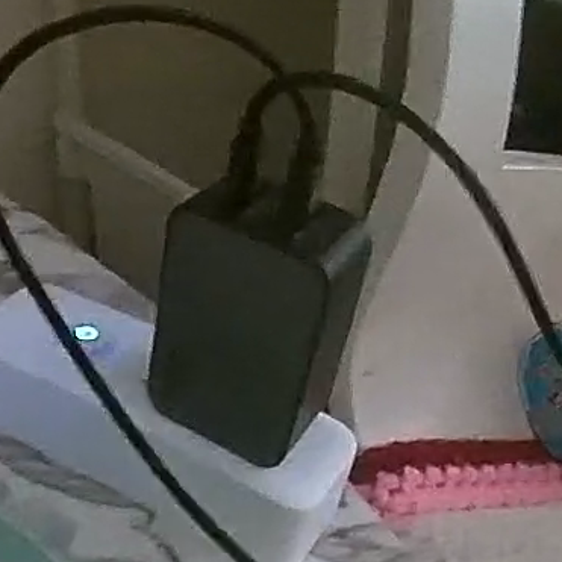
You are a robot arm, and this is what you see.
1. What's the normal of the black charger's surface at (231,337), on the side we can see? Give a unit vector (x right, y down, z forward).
(-0.31, 0.39, -0.87)
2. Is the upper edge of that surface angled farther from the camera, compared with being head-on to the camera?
no
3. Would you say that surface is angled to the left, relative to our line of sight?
yes
